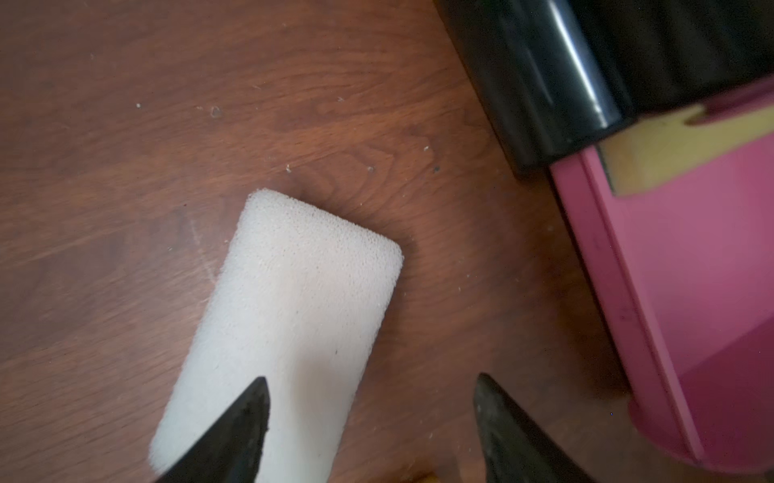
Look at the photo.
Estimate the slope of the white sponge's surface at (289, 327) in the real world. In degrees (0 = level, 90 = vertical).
3 degrees.

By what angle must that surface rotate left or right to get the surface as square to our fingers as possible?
Turn it left by 7 degrees.

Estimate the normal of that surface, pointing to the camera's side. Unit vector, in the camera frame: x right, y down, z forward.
(0.15, -0.07, -0.99)

